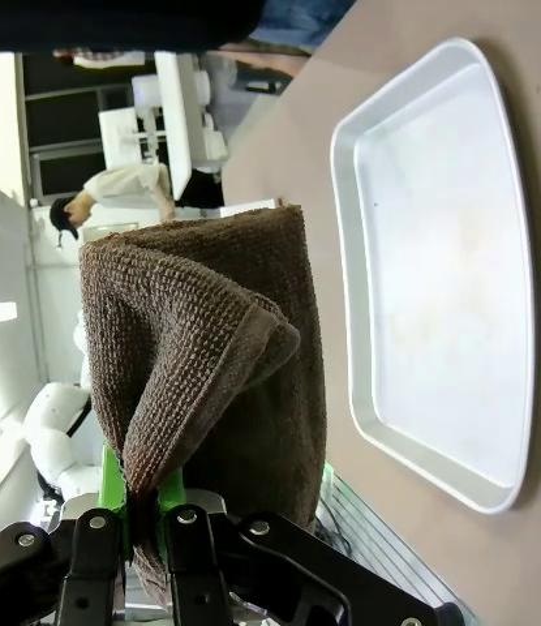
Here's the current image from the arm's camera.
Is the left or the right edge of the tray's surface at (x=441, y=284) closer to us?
Right.

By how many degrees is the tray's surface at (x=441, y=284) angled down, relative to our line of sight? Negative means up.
8

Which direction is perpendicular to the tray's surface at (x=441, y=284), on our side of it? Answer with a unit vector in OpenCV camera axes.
x=-0.95, y=0.11, z=-0.28

